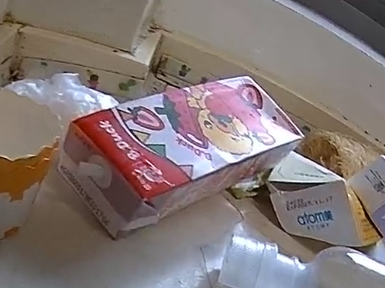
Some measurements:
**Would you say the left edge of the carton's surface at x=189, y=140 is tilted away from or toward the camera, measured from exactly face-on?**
Toward the camera.

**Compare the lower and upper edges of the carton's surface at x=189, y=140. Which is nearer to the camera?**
The lower edge.

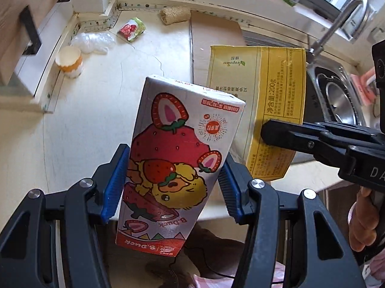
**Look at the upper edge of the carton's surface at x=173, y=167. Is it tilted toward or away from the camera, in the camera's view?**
Toward the camera.

